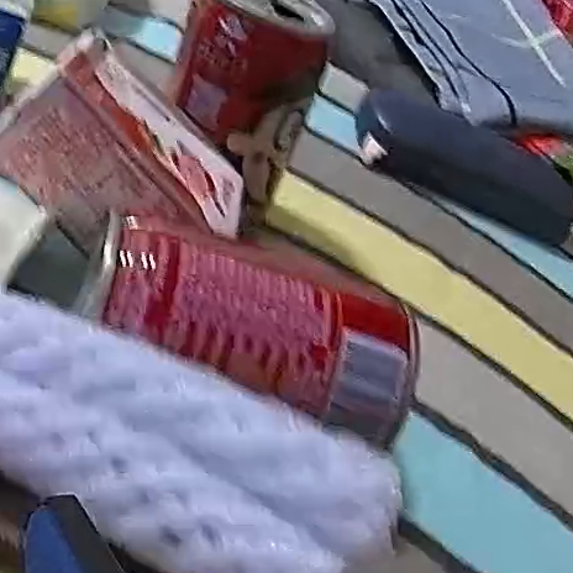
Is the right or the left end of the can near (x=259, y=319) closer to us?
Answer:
the left end
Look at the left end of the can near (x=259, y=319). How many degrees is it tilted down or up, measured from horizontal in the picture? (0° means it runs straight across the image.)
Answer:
22° up
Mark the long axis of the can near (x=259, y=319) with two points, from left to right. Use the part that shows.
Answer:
(x=95, y=255) and (x=417, y=388)
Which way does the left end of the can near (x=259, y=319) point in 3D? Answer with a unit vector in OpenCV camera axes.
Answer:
x=-0.90, y=-0.35, z=-0.25
